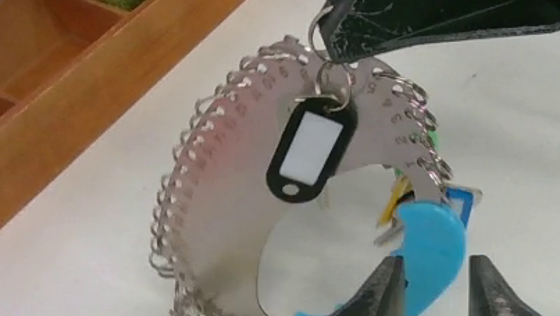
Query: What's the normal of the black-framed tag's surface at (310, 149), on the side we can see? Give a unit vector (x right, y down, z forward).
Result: x=-0.33, y=0.35, z=-0.88
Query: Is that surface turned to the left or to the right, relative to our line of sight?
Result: left
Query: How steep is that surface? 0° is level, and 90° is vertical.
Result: 58°
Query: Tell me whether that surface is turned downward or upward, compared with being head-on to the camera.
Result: down
